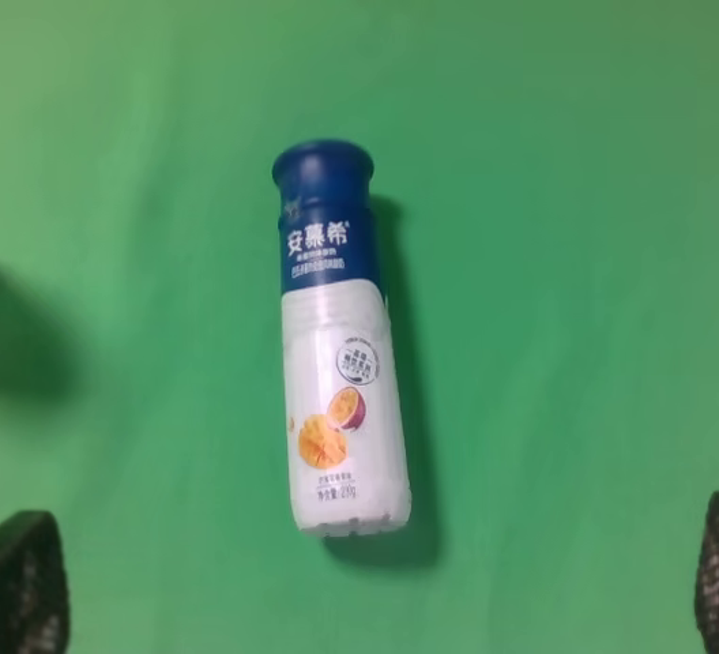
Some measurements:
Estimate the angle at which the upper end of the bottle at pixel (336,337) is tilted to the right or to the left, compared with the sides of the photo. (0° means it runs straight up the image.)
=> left by 5°
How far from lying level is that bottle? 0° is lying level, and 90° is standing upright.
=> 1°
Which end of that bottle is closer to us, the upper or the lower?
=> lower
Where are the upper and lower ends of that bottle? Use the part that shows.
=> (318,141) and (354,534)
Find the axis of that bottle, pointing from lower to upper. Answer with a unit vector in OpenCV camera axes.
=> [-0.10, -0.94, 0.32]
